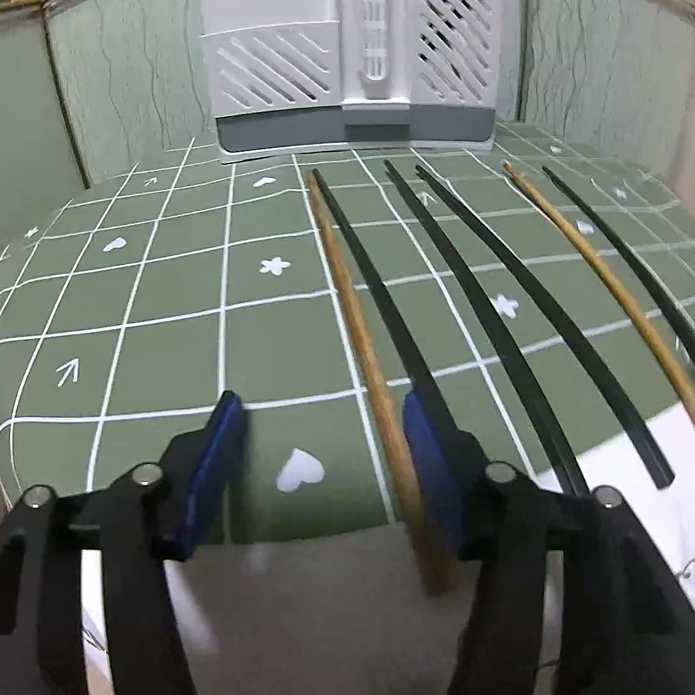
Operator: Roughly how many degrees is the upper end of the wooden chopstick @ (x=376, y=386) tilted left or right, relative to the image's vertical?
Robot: 17 degrees left.
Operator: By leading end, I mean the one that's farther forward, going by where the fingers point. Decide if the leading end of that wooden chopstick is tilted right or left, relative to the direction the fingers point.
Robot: Left.
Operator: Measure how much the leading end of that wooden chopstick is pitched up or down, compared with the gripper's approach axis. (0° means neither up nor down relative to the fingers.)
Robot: 29 degrees up.
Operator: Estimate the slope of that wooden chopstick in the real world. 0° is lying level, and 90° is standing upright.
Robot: 2 degrees.
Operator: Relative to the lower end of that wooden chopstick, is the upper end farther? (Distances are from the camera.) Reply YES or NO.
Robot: YES
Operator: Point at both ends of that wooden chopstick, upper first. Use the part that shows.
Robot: (x=307, y=176) and (x=437, y=594)
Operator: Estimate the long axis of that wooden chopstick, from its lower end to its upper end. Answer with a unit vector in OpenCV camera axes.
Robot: [-0.21, -0.76, 0.62]
